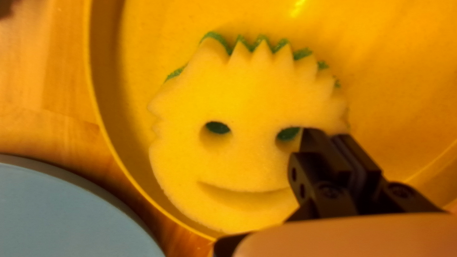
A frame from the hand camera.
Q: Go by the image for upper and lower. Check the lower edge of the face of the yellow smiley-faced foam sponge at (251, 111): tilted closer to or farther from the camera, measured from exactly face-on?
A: Farther.
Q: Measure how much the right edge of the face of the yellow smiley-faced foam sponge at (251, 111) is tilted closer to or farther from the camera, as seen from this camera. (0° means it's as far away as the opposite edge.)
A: Farther by 4 deg.
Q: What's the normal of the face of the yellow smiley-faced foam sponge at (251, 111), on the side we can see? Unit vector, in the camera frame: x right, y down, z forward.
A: x=0.01, y=0.33, z=-0.94
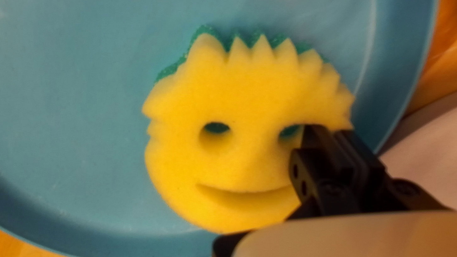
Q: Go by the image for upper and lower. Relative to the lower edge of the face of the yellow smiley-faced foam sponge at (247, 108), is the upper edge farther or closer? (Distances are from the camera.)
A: Closer.
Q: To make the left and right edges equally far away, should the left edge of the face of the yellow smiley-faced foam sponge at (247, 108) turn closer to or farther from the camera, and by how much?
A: Turn it farther from the camera by 11 deg.
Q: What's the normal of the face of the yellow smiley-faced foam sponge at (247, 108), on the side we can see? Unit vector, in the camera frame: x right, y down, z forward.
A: x=0.13, y=0.41, z=-0.90
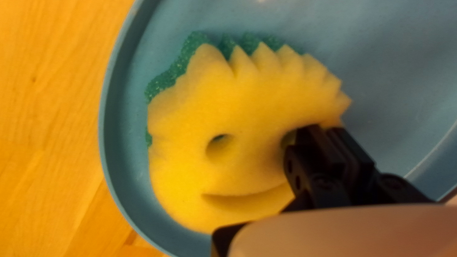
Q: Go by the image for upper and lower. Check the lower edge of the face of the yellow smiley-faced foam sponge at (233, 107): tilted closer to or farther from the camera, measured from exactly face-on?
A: Farther.
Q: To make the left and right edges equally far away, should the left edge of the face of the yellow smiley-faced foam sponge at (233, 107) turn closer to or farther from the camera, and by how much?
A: Turn it farther from the camera by 18 deg.
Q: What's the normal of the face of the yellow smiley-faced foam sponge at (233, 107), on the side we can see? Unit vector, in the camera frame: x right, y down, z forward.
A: x=0.27, y=0.49, z=-0.83
